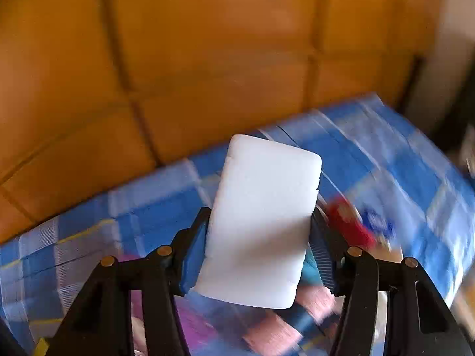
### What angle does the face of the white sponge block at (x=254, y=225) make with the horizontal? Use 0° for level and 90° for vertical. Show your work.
Normal (right, down, forward): (-0.04, -0.19, -0.98)
Up: (-0.04, -0.59, -0.80)
Result: 26°.

